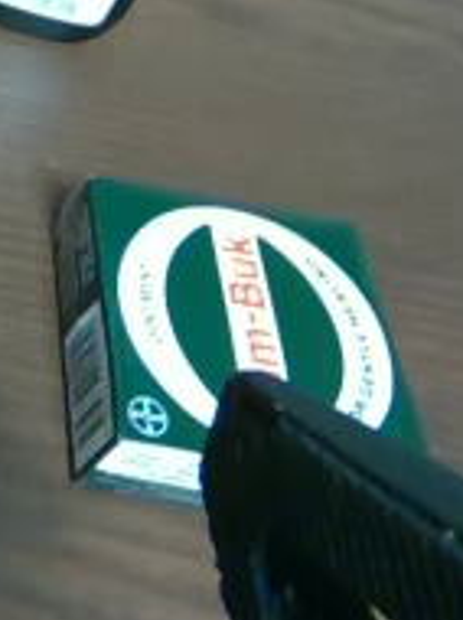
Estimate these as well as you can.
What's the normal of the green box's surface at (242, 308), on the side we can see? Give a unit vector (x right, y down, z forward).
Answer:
[0.43, -0.48, -0.76]
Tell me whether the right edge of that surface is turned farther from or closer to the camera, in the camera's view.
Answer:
Farther.
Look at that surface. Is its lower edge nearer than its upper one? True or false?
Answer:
True.
